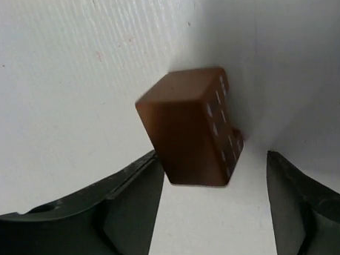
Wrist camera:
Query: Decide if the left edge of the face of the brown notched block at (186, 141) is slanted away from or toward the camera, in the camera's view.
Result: away
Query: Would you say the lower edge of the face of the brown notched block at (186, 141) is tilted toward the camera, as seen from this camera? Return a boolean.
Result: false
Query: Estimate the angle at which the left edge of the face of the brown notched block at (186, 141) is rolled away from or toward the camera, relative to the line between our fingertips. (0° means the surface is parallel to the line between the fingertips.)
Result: 14 degrees away
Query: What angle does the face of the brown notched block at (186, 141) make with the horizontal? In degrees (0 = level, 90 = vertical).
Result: 1 degree
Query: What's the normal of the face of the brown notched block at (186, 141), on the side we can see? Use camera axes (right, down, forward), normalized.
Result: [-0.40, 0.56, -0.73]
